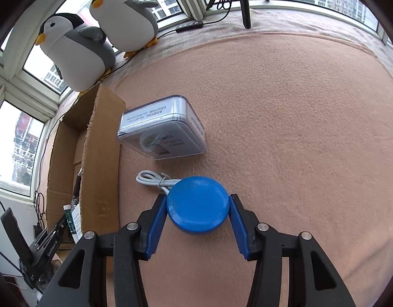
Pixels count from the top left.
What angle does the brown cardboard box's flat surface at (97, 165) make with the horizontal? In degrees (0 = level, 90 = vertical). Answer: 84 degrees
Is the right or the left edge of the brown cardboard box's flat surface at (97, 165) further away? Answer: the right edge
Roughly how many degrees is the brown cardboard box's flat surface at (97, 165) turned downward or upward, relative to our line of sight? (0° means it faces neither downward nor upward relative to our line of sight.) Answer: upward by 11 degrees
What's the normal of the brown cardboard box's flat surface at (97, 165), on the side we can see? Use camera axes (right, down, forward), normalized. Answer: [0.97, -0.16, -0.17]
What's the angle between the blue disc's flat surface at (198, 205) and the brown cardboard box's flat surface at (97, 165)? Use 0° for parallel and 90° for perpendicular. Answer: 78 degrees
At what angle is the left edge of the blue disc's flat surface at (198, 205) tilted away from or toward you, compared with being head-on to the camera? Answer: away from me by 1 degree
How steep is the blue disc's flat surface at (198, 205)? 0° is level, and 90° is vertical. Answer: 27 degrees
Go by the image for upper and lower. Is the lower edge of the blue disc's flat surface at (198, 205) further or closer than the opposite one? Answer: closer
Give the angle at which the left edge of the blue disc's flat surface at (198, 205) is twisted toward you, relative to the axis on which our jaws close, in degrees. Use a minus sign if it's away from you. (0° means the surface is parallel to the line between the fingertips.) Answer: -2
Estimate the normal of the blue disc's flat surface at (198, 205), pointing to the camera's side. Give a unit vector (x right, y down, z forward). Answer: [-0.03, -0.66, -0.75]
